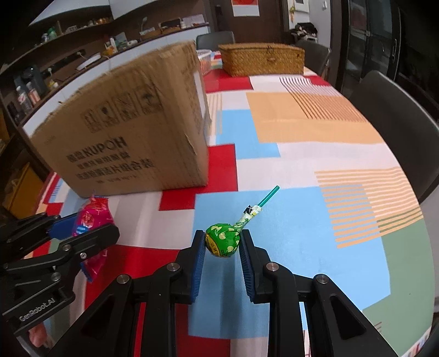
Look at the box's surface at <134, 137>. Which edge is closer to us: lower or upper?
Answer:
Upper
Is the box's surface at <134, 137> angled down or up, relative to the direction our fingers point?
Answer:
Down
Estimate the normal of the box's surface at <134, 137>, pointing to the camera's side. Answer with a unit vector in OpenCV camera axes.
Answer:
(0.01, 0.79, -0.61)
